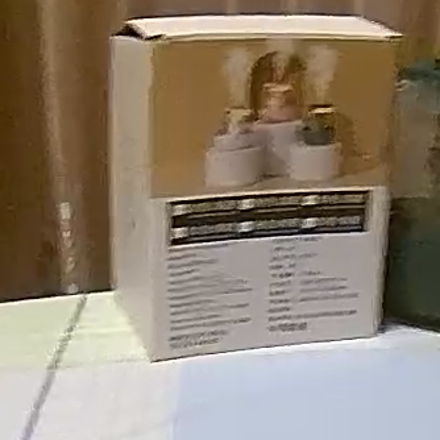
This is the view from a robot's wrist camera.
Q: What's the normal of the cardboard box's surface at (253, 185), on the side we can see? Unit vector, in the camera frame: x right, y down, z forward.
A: [0.23, 0.20, -0.95]
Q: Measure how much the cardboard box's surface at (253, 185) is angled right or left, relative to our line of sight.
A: right by 15°
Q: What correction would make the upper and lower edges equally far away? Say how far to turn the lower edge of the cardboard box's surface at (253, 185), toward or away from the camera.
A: turn it toward the camera by 10°
